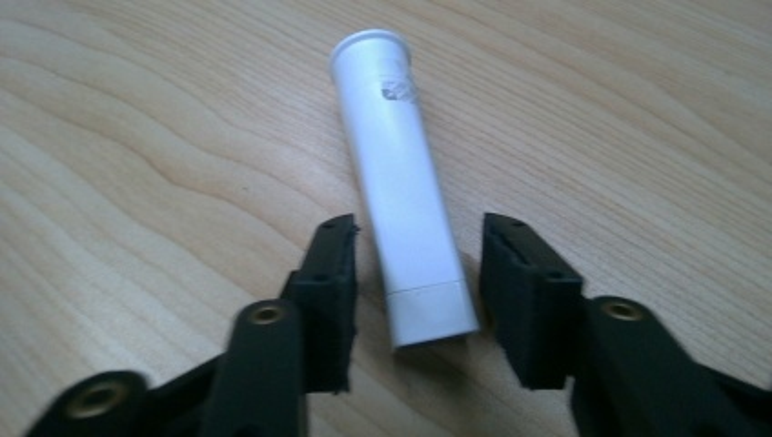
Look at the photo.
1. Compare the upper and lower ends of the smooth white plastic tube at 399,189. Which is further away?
Upper.
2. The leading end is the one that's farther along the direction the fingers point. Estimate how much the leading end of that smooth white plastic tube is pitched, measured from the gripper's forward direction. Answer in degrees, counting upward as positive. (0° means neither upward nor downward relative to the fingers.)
50
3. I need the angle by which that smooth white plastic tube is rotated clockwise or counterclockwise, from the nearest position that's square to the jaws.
16° CCW.
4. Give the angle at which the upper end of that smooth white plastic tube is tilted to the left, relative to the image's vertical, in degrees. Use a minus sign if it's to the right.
14
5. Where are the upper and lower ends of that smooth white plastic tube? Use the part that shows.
360,32 and 436,339
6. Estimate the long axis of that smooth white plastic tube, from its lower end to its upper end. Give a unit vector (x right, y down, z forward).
[-0.21, -0.91, 0.37]
